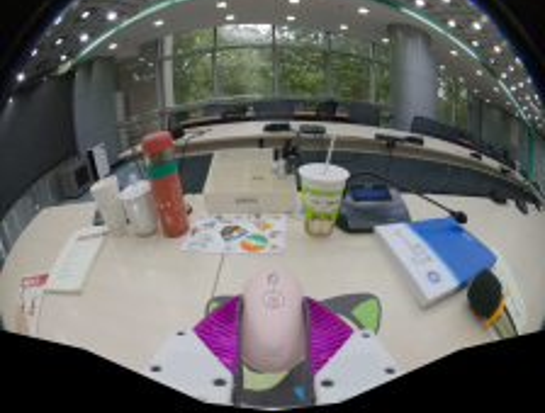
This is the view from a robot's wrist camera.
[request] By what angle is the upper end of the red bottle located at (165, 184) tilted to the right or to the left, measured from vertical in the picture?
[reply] 13 deg left
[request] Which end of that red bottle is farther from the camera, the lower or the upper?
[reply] Lower
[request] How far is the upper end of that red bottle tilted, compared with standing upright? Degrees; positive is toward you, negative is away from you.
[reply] -3
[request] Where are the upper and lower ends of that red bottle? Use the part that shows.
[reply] (155, 133) and (179, 236)
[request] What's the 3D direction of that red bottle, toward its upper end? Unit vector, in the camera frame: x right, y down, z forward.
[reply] [-0.04, -0.90, -0.44]
